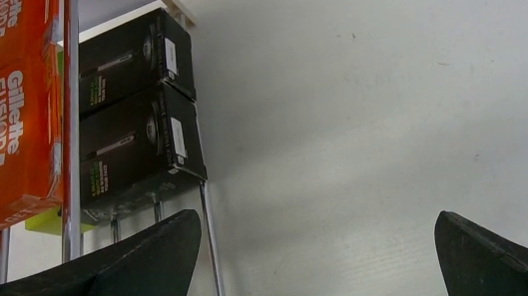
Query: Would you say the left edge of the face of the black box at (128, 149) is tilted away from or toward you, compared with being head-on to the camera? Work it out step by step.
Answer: Normal (right, down, forward): [-0.42, -0.32, -0.85]
Result: away
